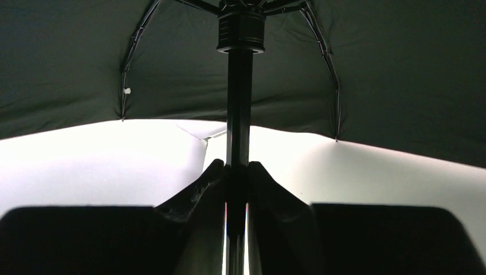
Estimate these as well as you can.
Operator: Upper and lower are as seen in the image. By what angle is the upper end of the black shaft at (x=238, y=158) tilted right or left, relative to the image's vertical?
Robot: right by 2 deg
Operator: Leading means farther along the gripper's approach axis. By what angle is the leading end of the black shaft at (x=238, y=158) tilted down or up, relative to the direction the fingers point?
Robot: up by 37 deg
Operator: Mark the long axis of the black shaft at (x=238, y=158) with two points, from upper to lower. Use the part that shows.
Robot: (x=242, y=49) and (x=234, y=274)
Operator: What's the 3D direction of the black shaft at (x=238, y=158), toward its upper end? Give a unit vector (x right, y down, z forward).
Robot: [0.03, -1.00, 0.04]
